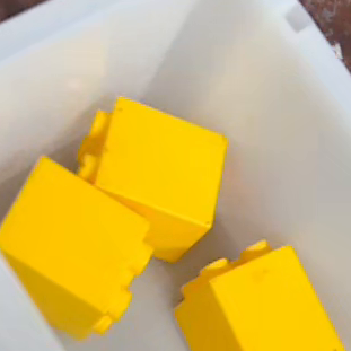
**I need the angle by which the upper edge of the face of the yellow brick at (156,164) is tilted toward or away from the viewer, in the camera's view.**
25° away

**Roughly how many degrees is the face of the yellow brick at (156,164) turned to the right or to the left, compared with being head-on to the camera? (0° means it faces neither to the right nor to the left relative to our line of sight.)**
20° right

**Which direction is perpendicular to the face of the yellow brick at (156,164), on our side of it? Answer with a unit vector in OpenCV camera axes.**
x=0.33, y=-0.39, z=-0.86

